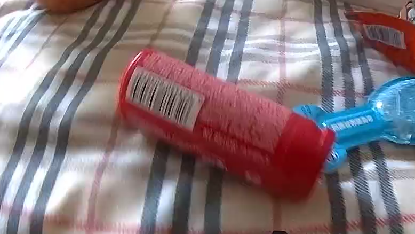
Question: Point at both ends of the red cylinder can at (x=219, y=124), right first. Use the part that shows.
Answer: (x=319, y=174) and (x=123, y=73)

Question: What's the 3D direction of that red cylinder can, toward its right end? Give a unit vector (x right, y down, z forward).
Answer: [0.86, 0.44, -0.25]

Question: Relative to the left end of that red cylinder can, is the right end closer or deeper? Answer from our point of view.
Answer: Closer

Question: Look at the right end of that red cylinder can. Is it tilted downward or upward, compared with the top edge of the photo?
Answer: Down

